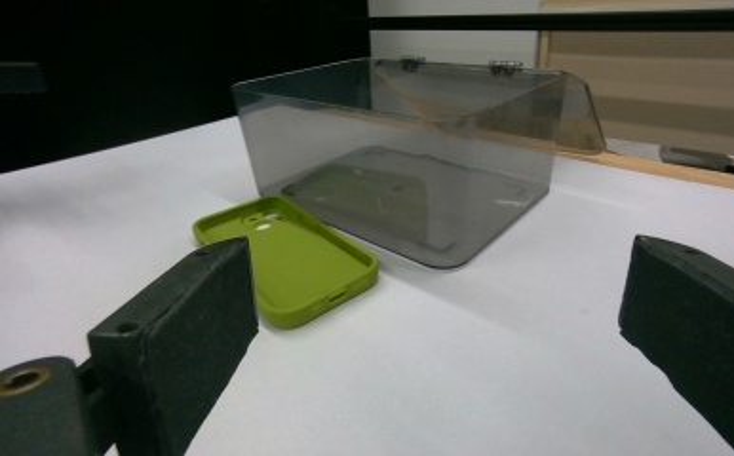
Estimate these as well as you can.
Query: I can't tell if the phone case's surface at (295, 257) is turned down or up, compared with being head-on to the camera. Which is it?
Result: Up
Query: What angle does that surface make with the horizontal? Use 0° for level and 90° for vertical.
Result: 1°
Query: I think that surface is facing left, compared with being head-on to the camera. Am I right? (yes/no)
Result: Yes
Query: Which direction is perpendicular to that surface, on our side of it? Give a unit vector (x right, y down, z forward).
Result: (-0.09, -0.86, -0.51)
